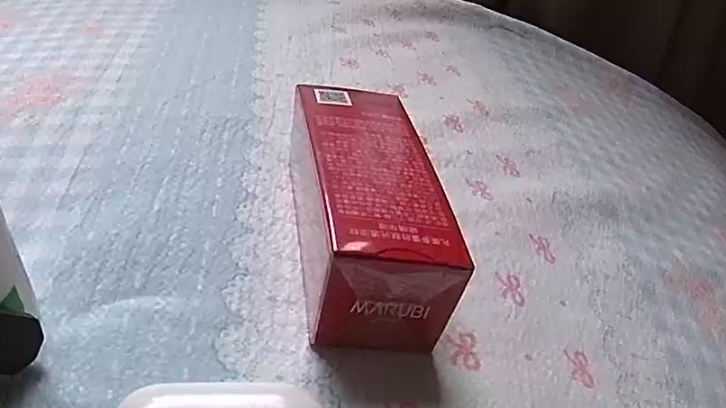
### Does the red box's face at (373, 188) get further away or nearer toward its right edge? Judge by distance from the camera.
Further away

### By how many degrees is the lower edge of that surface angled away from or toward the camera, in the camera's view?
Toward the camera by 55 degrees

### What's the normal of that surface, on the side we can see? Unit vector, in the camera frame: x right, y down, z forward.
x=0.20, y=-0.78, z=-0.59

